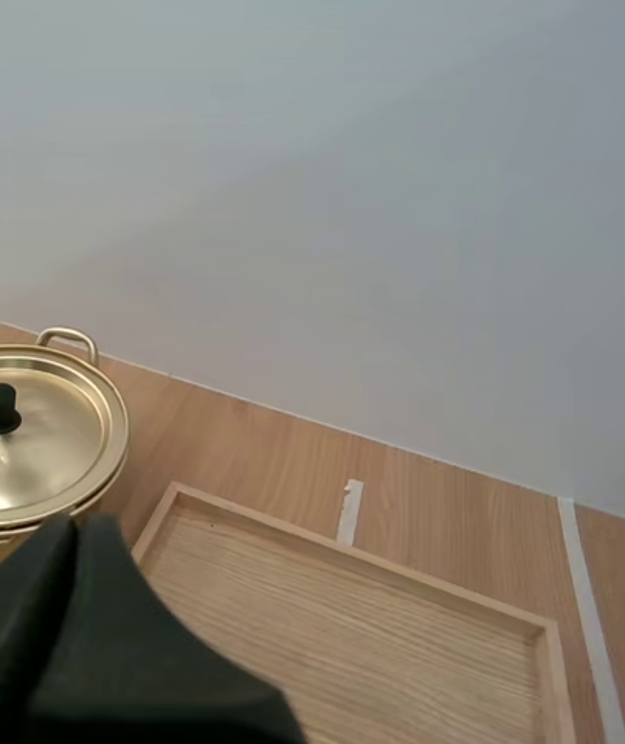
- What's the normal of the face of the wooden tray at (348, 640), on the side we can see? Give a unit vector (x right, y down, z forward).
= (0.23, -0.80, -0.56)
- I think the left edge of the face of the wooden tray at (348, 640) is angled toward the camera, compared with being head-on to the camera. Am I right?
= yes
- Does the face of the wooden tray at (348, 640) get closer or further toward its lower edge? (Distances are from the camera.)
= closer
